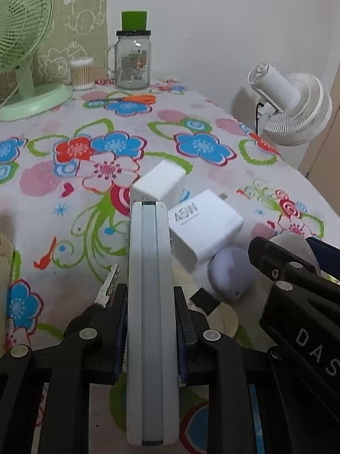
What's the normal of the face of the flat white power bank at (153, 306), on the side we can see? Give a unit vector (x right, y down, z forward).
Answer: (0.05, -0.65, -0.76)
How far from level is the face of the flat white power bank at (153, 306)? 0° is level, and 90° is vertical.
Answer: 4 degrees
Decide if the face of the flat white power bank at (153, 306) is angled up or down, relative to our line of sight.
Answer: up
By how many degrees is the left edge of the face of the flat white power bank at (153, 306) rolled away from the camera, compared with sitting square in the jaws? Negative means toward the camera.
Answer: 3
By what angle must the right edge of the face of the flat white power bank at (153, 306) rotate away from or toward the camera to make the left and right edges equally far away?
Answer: 0 degrees
